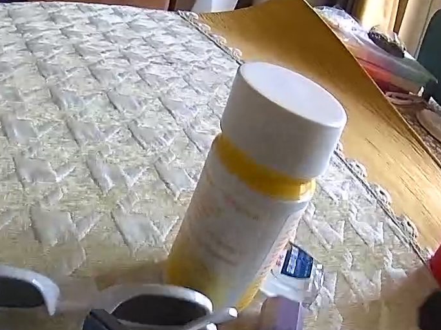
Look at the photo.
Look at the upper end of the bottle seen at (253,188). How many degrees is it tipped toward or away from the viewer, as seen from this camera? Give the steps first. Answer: Ends: upper (298,73); lower (197,299)
Axis, lower to upper (right, down, forward): x=0.34, y=-0.82, z=-0.47
Result: 31 degrees toward the viewer
